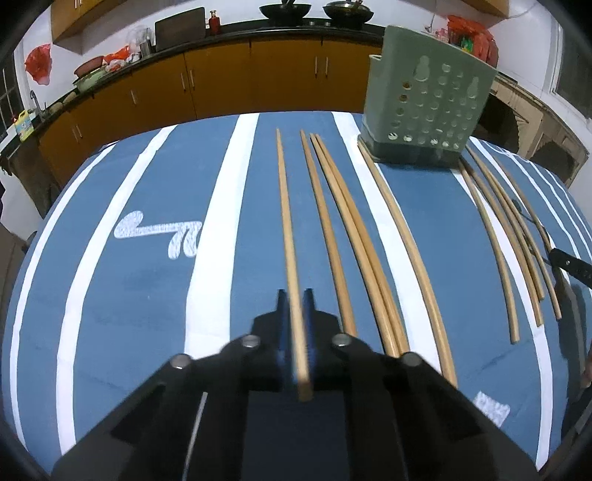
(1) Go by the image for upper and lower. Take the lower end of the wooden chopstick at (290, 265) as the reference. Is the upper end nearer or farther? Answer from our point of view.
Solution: Farther
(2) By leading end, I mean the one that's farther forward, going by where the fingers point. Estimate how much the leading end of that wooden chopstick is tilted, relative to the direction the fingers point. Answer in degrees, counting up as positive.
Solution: 37
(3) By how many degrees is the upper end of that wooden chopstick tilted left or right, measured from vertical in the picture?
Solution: Left by 6 degrees
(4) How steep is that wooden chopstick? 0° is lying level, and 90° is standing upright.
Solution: 1 degree
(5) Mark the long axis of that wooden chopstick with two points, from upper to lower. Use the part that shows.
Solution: (278, 128) and (305, 400)
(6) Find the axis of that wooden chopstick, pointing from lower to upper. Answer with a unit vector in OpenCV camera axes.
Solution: (-0.10, -0.79, 0.61)
